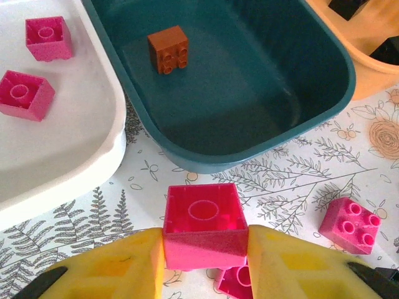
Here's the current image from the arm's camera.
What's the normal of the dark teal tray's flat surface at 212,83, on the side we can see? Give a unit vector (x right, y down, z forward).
(0.08, -0.37, -0.93)
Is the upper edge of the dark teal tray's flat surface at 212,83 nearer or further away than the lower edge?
Further away.
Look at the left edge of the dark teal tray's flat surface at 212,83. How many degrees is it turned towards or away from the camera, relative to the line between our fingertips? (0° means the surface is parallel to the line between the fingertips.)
Towards the camera by 6 degrees.
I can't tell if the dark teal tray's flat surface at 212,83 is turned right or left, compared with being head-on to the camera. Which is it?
Right.
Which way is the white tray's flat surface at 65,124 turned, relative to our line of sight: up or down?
Up.
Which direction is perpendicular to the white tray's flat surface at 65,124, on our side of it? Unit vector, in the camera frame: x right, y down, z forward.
(0.06, -0.35, -0.93)
